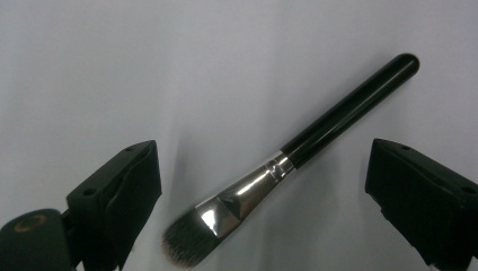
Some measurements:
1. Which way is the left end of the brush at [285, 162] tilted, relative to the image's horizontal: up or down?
Down.
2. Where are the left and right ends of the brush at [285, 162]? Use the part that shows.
[167, 258] and [414, 56]
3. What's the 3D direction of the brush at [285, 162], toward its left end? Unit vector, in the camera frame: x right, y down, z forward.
(-0.78, 0.63, -0.03)
